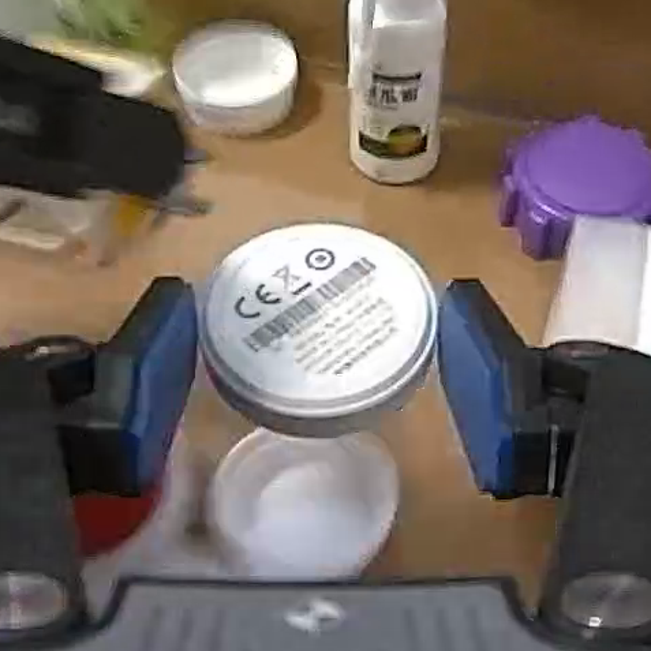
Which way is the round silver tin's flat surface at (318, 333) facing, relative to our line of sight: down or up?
up
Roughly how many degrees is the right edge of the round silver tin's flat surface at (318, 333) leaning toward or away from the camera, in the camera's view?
6 degrees toward
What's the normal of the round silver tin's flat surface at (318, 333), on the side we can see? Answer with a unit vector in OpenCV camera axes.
x=-0.08, y=-0.58, z=-0.81
